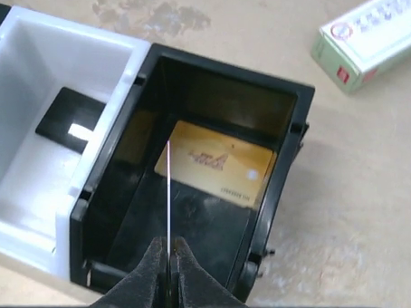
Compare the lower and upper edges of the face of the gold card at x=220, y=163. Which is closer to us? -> lower
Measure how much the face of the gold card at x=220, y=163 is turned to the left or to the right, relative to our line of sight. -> right by 2 deg
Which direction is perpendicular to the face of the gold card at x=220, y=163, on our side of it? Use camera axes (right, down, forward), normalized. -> x=-0.01, y=-0.39, z=-0.92
